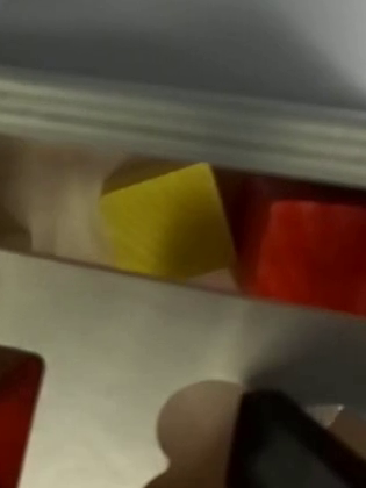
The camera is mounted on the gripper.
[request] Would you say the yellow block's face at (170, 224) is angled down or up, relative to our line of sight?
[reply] Down
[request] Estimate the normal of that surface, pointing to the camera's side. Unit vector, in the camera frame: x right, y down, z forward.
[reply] (0.02, 0.17, -0.99)
